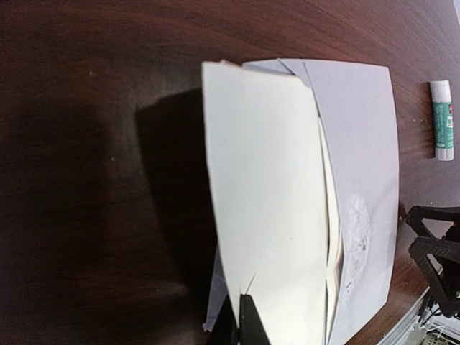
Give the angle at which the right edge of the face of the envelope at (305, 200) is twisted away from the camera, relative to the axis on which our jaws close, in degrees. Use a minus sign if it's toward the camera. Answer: 30
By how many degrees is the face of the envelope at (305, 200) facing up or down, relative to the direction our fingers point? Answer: 16 deg up
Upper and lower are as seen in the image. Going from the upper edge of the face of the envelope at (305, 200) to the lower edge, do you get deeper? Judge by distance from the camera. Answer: yes
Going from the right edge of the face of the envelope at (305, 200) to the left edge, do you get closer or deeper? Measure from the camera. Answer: closer
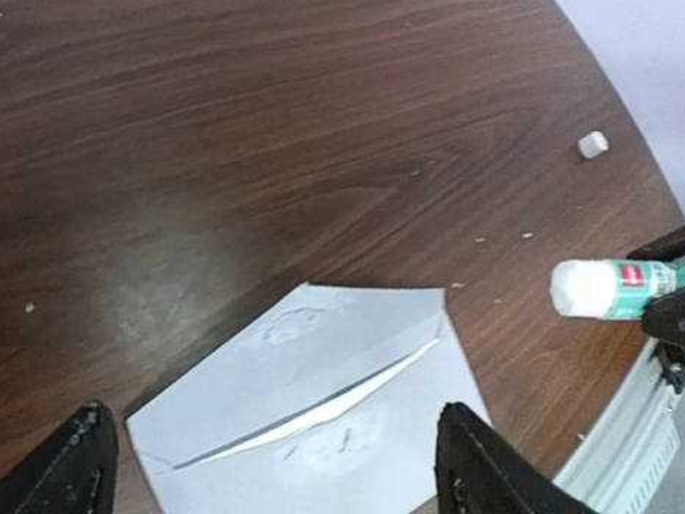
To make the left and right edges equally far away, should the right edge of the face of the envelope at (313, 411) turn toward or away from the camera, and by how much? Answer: turn it 25 deg toward the camera
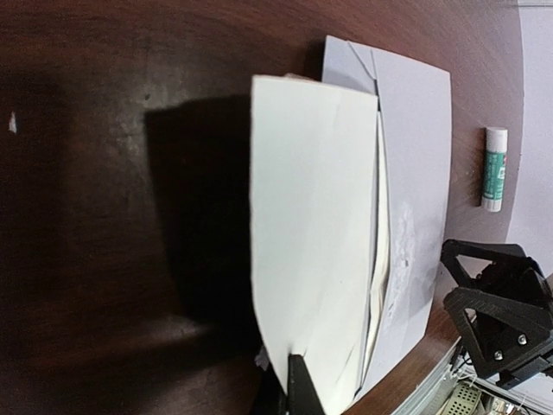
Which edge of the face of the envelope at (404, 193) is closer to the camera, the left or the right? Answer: the left edge
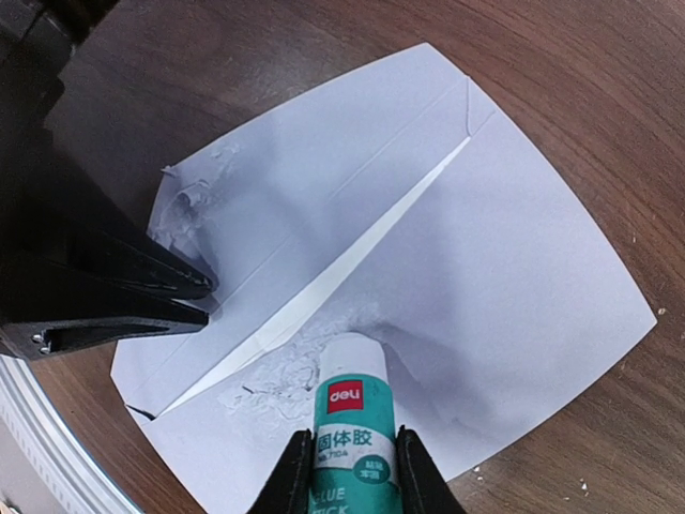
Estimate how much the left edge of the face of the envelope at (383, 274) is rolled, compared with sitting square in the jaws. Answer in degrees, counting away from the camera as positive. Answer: 14
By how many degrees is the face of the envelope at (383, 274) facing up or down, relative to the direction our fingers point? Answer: 21 deg up
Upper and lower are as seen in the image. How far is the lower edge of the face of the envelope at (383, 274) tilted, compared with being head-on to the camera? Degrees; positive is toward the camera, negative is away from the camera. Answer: -6
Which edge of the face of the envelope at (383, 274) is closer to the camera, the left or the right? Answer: the right edge
